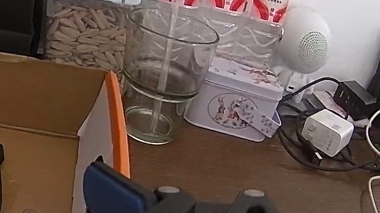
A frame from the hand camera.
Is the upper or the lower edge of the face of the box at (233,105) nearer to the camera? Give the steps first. Normal (right, down, forward): [0.08, 0.42, -0.90]
Result: Upper.
